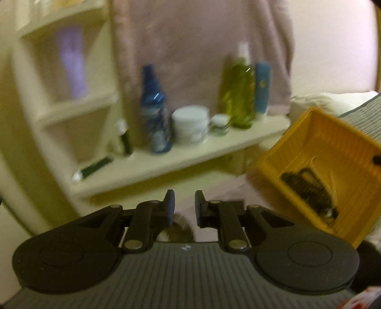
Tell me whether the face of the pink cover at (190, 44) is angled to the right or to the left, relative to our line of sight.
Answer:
Right
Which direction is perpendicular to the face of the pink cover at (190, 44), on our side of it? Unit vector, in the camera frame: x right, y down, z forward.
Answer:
(0.38, 0.50, -0.78)
